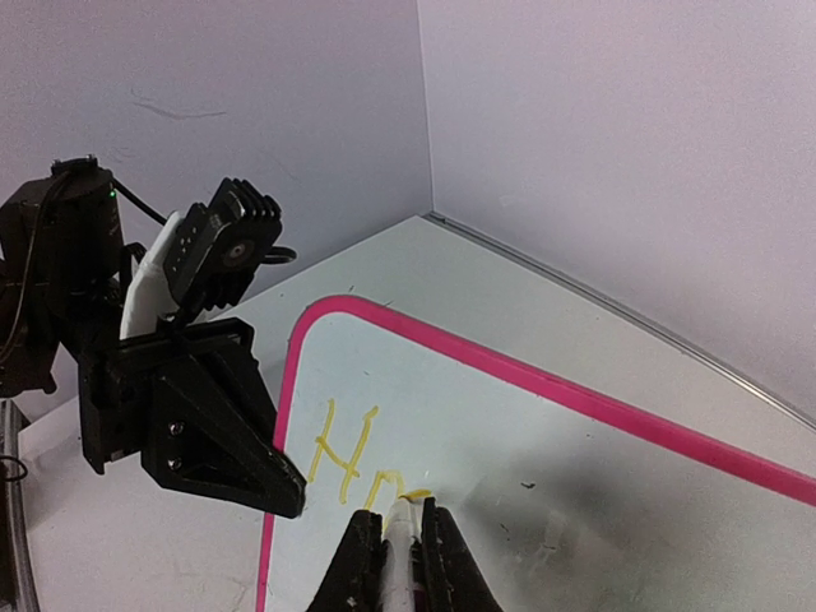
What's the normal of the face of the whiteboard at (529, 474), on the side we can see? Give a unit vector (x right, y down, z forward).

x=-0.53, y=0.04, z=-0.85

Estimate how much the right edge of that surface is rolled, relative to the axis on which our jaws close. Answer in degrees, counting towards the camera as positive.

33

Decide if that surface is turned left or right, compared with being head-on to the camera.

left

